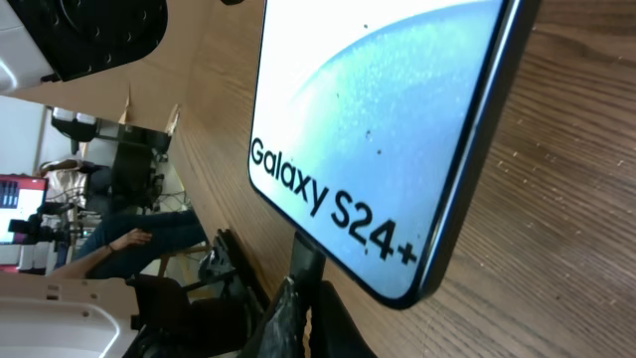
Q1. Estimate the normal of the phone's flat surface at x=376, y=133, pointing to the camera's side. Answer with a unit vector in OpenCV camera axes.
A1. x=-0.74, y=0.07, z=-0.67

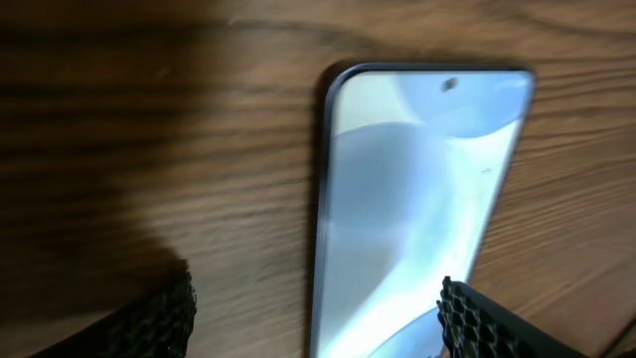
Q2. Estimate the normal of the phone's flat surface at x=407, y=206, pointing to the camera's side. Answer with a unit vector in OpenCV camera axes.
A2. x=0.37, y=0.42, z=-0.83

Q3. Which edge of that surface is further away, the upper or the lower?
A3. lower

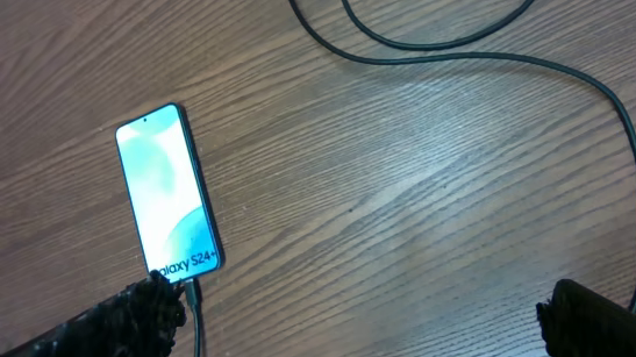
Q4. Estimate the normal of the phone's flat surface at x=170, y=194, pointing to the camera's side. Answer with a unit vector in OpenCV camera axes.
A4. x=-0.35, y=-0.02, z=-0.94

